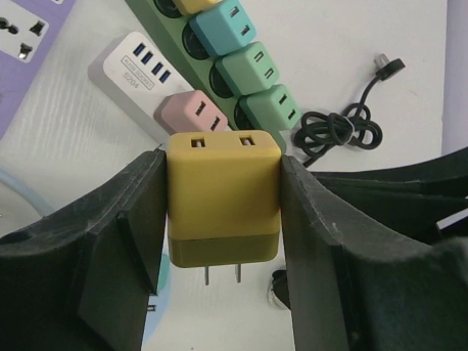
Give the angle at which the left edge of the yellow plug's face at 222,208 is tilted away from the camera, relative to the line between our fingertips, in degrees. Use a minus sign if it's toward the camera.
-9
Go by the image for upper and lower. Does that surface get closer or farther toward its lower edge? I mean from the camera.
Farther.
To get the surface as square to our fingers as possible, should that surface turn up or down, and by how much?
Turn it down by 32 degrees.
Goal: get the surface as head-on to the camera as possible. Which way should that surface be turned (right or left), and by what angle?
Turn it left by 7 degrees.
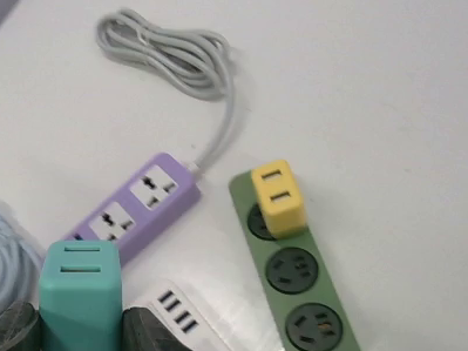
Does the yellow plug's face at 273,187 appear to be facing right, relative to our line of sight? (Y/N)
N
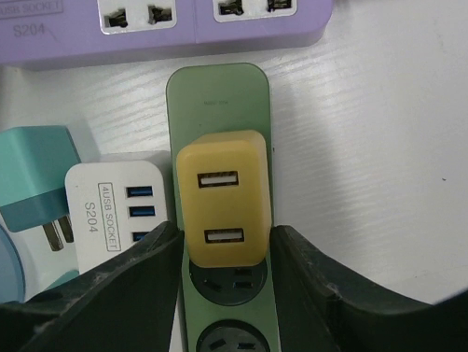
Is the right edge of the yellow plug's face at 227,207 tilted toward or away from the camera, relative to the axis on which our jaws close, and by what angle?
Toward the camera by 3 degrees.
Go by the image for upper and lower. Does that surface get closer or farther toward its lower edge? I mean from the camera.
Farther.
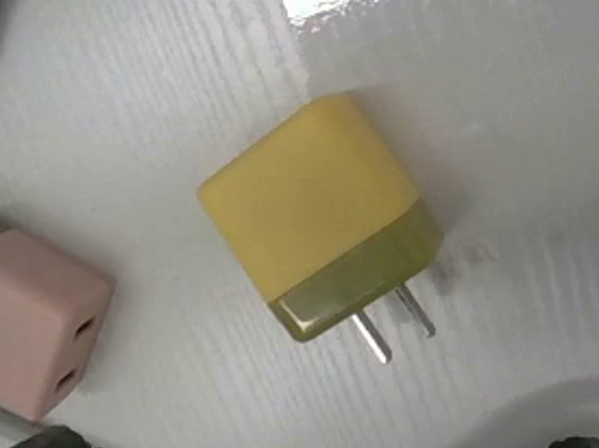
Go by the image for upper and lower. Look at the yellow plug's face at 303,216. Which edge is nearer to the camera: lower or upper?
The upper edge.
